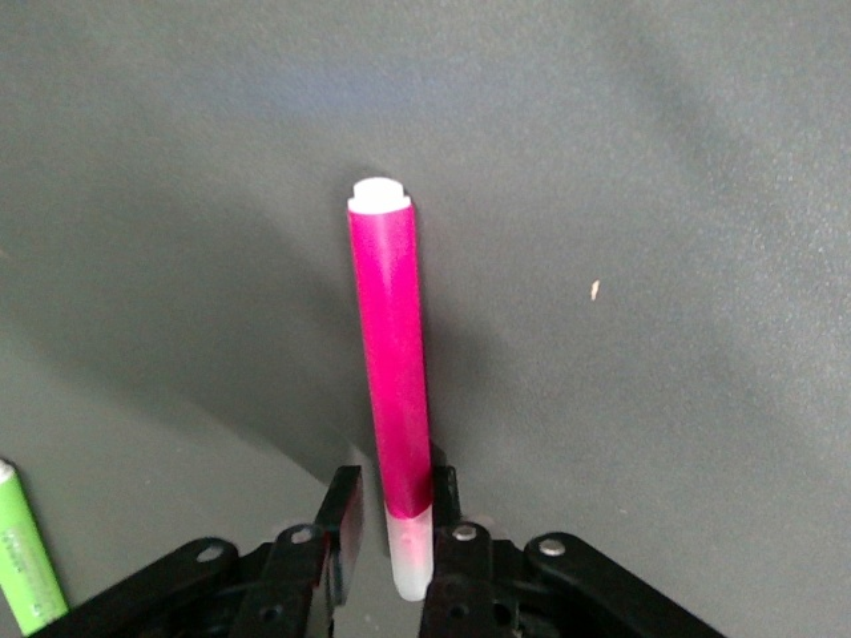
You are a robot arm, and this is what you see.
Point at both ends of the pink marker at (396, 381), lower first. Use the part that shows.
(419, 599) and (374, 178)
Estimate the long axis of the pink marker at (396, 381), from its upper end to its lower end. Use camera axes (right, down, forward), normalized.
x=0.07, y=0.92, z=0.40
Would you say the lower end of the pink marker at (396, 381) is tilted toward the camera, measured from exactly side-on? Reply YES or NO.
NO
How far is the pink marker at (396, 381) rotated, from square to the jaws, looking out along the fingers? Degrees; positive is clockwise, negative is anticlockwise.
-3
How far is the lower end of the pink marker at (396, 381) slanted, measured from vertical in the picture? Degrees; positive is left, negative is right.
-6
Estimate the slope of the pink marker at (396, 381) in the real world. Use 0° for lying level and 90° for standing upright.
1°.
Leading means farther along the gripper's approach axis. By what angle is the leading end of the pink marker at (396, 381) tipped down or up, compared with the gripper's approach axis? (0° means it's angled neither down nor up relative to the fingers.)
71° down.
